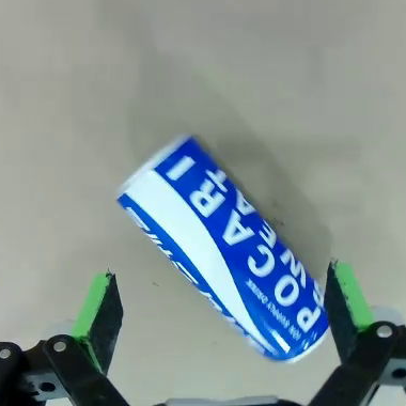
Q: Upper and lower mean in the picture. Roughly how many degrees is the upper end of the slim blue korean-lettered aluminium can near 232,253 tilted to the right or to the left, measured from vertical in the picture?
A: 39 degrees to the left.
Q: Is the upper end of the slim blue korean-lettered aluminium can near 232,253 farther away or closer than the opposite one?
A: Closer.
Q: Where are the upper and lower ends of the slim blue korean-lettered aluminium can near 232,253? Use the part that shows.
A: 155,155 and 311,349
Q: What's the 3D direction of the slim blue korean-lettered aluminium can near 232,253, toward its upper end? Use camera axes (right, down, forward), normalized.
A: x=-0.61, y=-0.78, z=-0.16
